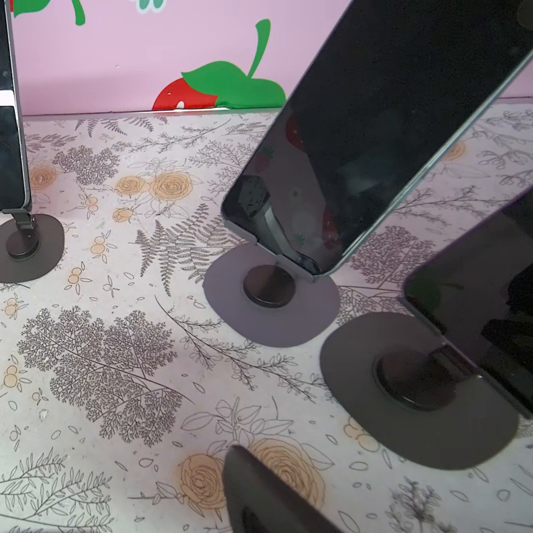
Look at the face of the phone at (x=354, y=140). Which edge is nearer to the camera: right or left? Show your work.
Normal (right, down, forward): x=-0.29, y=0.00, z=-0.96
Result: Right
